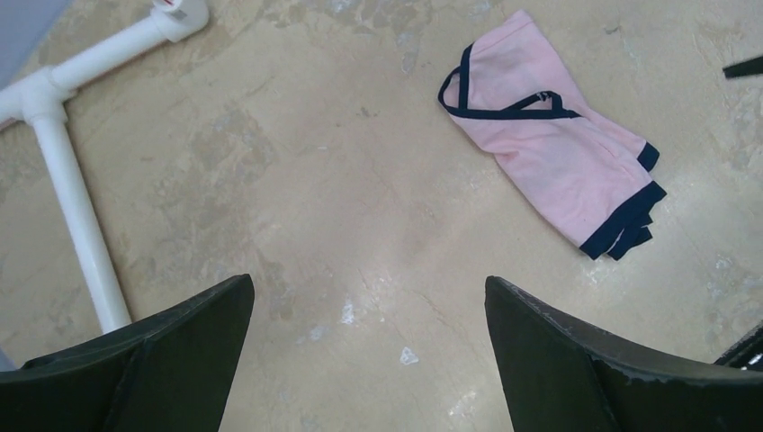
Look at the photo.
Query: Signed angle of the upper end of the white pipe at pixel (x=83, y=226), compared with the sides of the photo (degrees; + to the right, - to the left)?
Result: -18
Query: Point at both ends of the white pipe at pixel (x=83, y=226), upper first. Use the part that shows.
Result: (x=46, y=115) and (x=116, y=329)
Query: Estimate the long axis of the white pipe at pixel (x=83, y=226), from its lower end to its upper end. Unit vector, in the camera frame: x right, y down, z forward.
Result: [-0.35, -0.94, 0.06]
